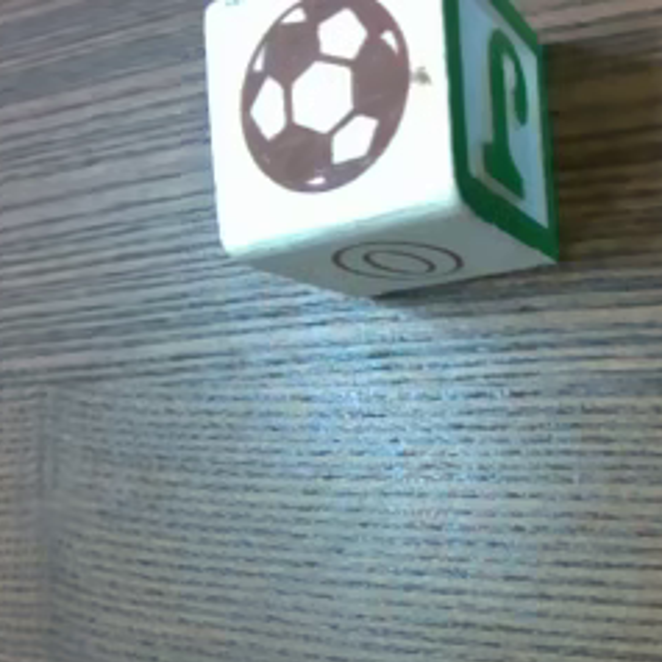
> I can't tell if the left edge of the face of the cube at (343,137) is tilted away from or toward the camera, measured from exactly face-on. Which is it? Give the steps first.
Normal (right, down, forward): (-0.58, -0.11, -0.80)
Result: away from the camera
